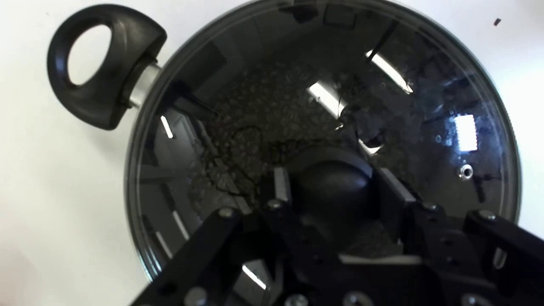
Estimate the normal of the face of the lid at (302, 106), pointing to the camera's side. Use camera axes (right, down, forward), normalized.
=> (0.00, -0.05, -1.00)
